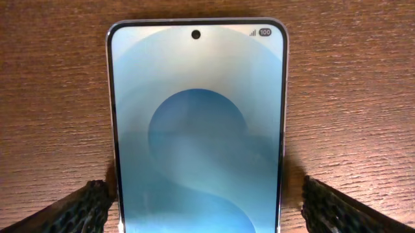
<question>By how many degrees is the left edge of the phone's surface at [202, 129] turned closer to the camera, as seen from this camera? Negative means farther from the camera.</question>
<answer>-1</answer>
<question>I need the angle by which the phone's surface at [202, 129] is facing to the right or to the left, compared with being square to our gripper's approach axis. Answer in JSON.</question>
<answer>{"direction": "none", "degrees": 0}</answer>
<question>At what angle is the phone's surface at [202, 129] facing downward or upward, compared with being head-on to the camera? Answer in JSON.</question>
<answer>{"direction": "down", "degrees": 12}</answer>
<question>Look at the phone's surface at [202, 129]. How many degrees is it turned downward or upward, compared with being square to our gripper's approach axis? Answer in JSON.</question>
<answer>{"direction": "up", "degrees": 17}</answer>
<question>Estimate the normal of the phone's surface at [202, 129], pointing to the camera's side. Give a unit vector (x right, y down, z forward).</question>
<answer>x=0.00, y=0.15, z=-0.99</answer>
